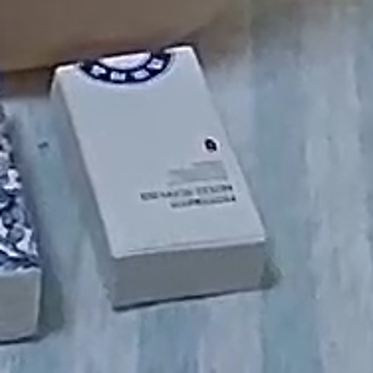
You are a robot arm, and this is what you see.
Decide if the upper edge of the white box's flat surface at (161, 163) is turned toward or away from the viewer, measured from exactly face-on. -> away
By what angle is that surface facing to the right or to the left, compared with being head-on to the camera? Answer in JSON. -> {"direction": "right", "degrees": 3}
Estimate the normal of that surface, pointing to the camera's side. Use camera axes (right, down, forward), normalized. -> (0.05, -0.71, -0.70)
